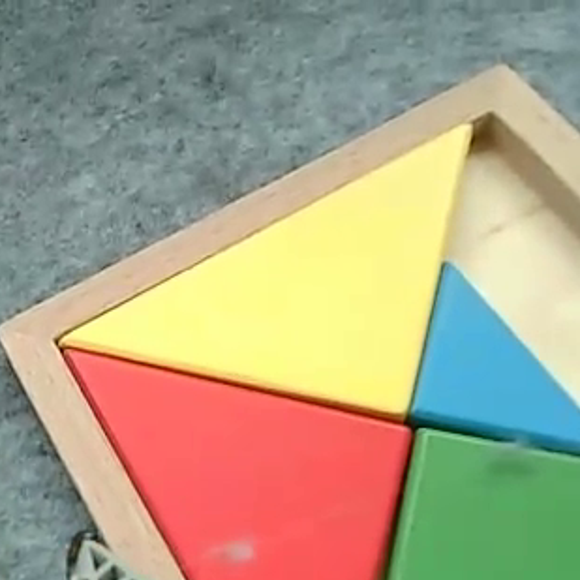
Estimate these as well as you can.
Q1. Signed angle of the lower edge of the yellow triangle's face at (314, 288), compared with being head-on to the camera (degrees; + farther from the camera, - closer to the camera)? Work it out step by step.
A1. Normal (right, down, forward): x=0.06, y=-0.53, z=-0.85
Result: -32

